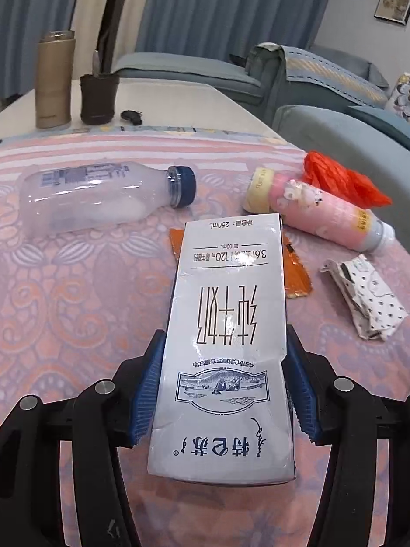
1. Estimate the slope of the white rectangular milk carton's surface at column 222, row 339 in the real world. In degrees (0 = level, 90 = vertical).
25°
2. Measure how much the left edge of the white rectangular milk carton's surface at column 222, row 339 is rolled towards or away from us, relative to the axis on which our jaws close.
12° away from us
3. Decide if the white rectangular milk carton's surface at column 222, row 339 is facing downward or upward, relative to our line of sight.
Upward
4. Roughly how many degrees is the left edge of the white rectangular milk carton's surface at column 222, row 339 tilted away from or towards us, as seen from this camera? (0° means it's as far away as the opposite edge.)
12° away from us
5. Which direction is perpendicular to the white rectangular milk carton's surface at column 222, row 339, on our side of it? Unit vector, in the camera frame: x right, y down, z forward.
[-0.24, -0.57, -0.78]
